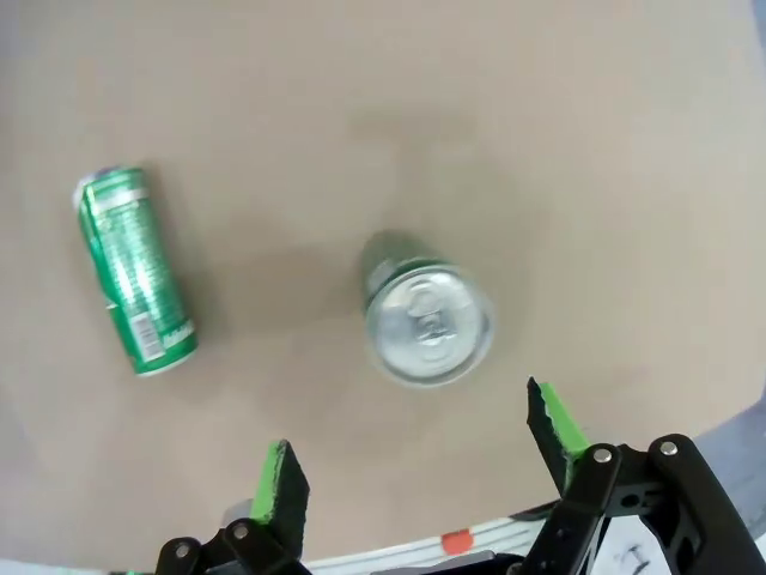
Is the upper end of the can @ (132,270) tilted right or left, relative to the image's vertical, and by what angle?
left by 18 degrees
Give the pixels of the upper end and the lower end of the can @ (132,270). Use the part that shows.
(104,169) and (168,368)
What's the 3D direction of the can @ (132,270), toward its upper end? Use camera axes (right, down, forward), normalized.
(-0.24, -0.94, -0.24)
